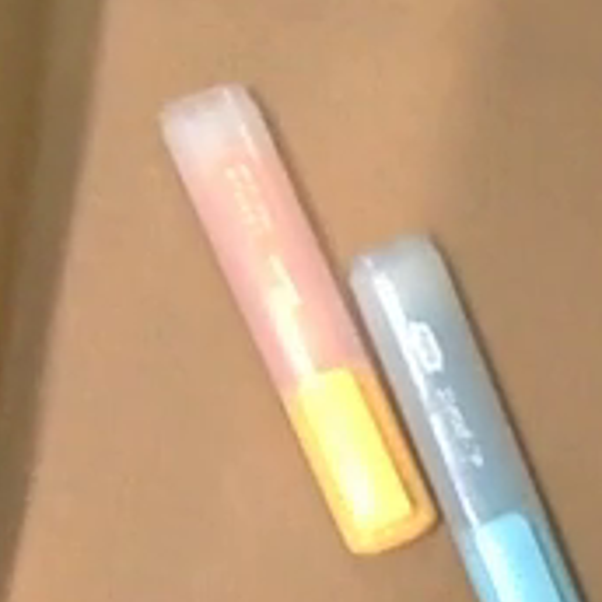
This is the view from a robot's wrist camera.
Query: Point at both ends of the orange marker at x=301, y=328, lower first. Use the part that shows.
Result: x=399, y=544 and x=194, y=94
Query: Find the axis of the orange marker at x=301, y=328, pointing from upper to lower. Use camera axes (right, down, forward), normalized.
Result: (0.38, 0.91, -0.18)
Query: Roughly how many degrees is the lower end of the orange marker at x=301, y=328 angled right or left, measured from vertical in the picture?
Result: 24 degrees right
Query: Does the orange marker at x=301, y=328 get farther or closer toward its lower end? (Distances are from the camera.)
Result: closer
